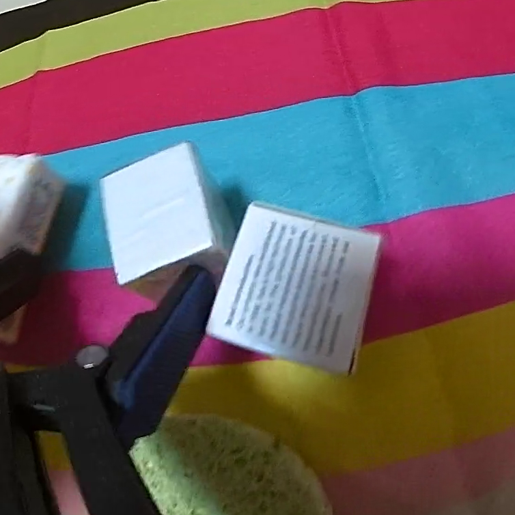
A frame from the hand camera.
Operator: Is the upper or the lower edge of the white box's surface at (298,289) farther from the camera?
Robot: the upper edge
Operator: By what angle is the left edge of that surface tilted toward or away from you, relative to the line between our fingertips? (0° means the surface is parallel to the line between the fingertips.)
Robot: 2 degrees toward me
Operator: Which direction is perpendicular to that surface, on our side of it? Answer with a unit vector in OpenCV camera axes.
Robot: x=-0.20, y=-0.30, z=-0.93
